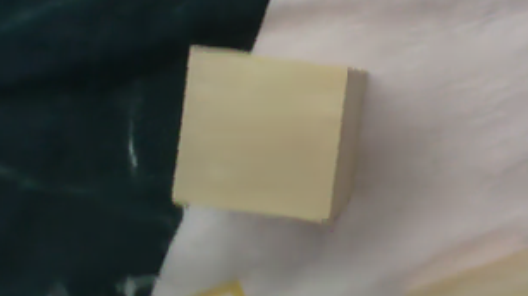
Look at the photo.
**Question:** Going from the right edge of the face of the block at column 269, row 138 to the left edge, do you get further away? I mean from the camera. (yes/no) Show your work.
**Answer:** Normal (right, down, forward): (-0.24, 0.06, -0.97)
Result: Yes

